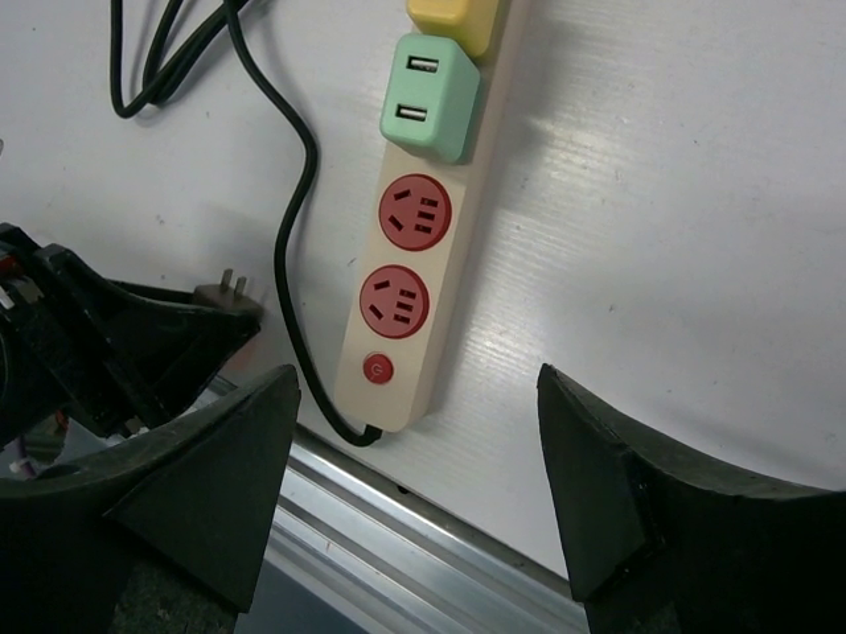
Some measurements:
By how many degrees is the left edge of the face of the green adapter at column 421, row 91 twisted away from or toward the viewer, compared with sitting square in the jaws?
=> away by 19°
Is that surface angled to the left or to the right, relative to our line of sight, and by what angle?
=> left by 22°
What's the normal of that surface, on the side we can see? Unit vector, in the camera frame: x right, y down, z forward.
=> x=-0.36, y=0.09, z=-0.93
